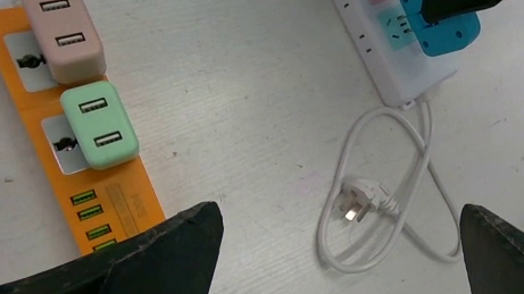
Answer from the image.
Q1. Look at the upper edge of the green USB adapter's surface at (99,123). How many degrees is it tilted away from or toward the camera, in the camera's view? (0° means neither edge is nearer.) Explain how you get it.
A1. Normal (right, down, forward): (0.26, -0.08, -0.96)
Result: 7° away.

